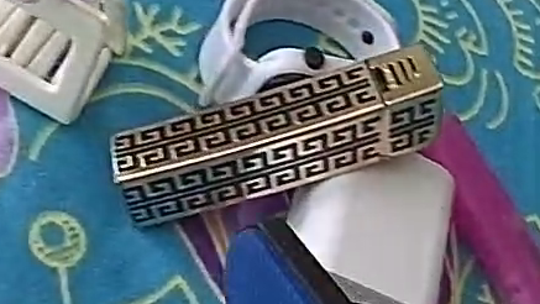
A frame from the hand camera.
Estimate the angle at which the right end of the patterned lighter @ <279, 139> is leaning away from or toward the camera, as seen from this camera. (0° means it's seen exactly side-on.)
5 degrees away
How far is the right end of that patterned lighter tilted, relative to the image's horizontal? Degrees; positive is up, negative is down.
18
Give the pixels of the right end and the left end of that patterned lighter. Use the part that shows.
<441, 83> and <114, 187>
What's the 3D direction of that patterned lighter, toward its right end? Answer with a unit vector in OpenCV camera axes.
[0.96, -0.27, 0.07]
